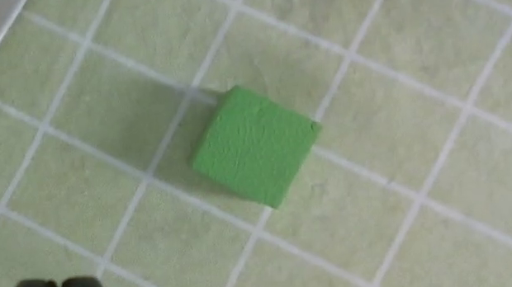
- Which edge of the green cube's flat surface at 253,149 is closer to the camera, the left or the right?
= The left edge
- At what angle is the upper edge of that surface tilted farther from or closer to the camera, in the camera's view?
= Farther from the camera by 3°
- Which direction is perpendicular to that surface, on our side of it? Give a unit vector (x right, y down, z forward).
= [0.15, -0.05, -0.99]
